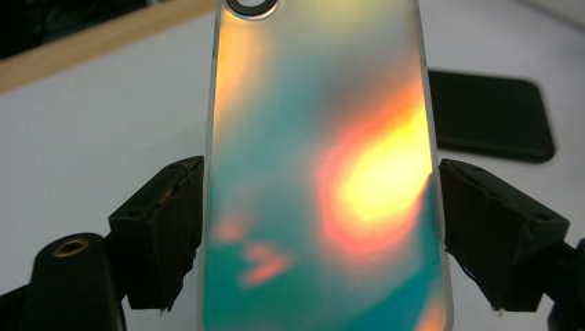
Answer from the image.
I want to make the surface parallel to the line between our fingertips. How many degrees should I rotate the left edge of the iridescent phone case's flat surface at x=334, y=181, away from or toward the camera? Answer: 0°
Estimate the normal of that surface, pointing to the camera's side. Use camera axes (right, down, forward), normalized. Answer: (0.01, -0.17, -0.98)
